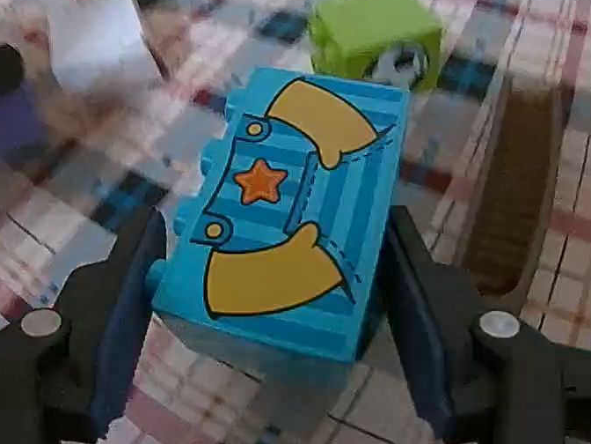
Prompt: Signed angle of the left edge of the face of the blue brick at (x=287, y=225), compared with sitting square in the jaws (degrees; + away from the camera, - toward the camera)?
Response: 5

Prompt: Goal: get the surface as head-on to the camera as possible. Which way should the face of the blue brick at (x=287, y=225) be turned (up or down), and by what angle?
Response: Turn it down by 27°.

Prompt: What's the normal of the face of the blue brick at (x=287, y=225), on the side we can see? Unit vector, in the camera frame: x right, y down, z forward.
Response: (-0.05, -0.45, -0.89)

